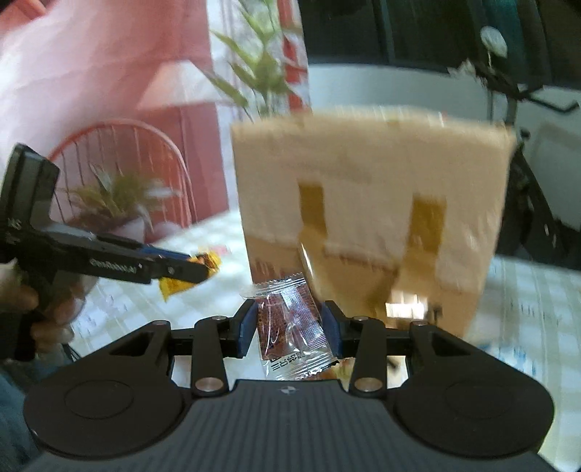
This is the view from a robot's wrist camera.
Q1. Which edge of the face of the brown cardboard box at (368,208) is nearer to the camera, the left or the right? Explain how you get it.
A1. Normal (right, down, forward): (-0.61, 0.38, -0.69)
Result: right

